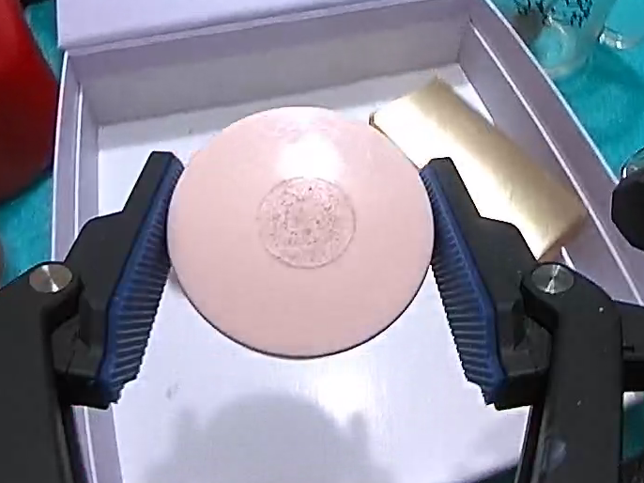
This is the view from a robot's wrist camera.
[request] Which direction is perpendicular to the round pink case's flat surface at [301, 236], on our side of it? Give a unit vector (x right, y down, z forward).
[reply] [0.08, -0.21, -0.97]
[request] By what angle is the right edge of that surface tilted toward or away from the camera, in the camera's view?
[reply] away from the camera by 3 degrees
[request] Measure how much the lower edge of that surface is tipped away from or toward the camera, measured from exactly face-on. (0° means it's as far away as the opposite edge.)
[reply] toward the camera by 13 degrees
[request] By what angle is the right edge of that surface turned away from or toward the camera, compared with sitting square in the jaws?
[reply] away from the camera by 1 degree
